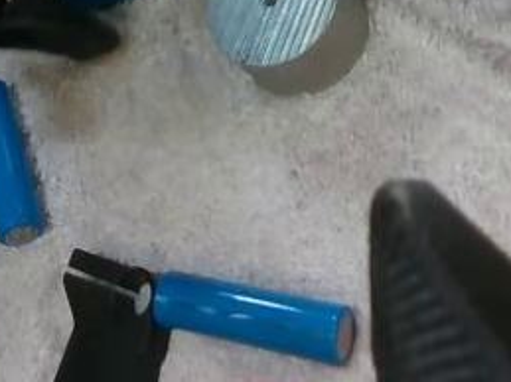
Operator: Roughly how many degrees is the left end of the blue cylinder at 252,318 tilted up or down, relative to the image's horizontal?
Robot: 13° up
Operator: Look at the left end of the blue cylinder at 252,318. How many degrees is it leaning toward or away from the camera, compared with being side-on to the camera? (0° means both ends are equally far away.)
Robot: 26° away
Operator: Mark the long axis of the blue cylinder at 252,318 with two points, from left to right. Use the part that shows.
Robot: 154,295 and 353,341
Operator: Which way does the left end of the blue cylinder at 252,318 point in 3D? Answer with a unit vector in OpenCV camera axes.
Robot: x=-0.89, y=-0.13, z=0.44
